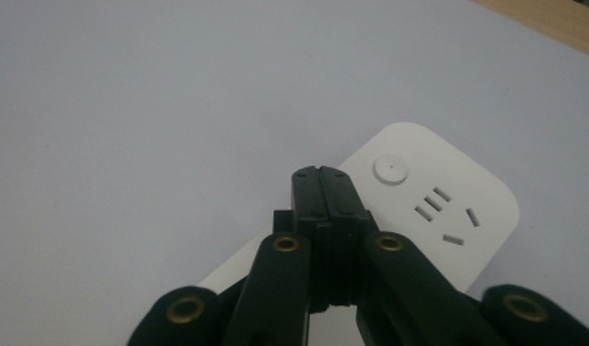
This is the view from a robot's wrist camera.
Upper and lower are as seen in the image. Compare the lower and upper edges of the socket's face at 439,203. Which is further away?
upper
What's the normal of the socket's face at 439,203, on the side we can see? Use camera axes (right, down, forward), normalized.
(0.01, -0.49, -0.87)
